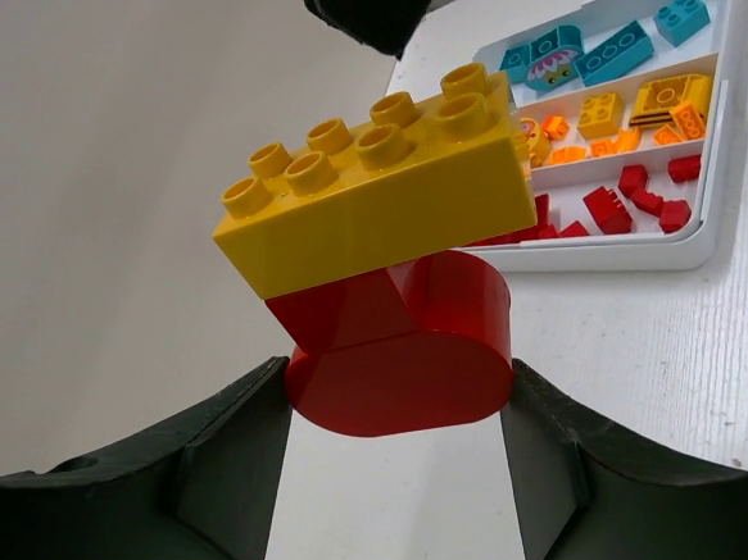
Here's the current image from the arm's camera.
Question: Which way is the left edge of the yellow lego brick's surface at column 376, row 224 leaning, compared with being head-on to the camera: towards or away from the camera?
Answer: away

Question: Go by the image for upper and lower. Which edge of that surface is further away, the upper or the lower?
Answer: lower

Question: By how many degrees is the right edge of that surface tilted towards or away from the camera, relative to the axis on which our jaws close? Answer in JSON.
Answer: {"direction": "towards", "degrees": 7}

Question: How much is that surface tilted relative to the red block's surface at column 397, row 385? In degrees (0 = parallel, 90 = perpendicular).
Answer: 3°

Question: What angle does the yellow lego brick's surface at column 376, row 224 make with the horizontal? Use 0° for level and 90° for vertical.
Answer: 66°

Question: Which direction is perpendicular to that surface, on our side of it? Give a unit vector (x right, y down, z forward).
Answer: x=-0.19, y=0.57, z=-0.80

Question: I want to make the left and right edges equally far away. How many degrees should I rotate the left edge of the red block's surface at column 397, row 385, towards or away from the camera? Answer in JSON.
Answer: {"turn": "towards", "degrees": 8}

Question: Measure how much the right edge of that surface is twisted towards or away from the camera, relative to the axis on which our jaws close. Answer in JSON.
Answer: {"direction": "towards", "degrees": 4}

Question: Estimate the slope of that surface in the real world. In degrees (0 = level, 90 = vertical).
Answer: 69°

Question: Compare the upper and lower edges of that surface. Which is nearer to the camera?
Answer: upper

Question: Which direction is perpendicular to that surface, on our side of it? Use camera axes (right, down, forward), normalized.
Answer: x=-0.13, y=0.57, z=-0.81

